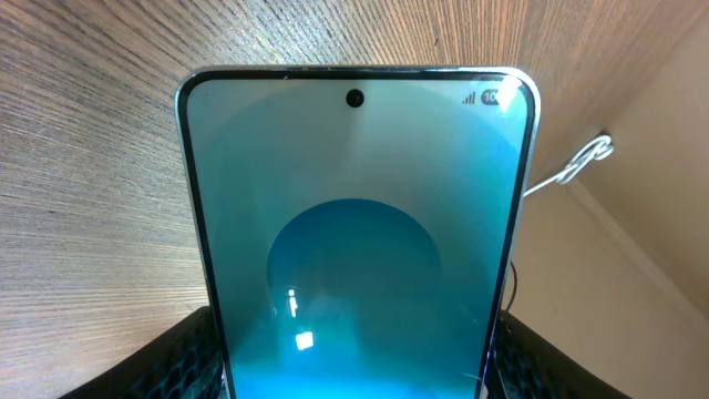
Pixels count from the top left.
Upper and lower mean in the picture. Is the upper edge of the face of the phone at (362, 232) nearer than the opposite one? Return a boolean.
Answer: true
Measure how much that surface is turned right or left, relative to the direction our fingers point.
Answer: 2° left
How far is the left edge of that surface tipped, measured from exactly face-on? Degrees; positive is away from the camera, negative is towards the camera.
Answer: 1
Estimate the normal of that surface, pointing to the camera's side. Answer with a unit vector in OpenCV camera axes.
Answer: x=-0.03, y=0.37, z=-0.93
